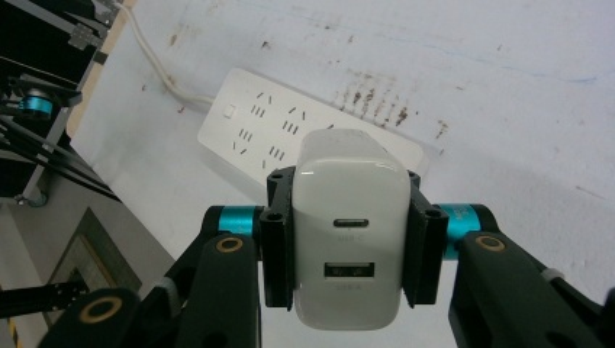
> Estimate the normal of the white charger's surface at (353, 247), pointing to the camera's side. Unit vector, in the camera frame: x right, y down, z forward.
x=-0.02, y=0.25, z=-0.97
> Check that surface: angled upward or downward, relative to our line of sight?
down
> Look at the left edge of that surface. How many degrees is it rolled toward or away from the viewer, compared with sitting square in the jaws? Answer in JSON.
{"direction": "away", "degrees": 2}
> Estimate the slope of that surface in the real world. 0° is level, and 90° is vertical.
37°
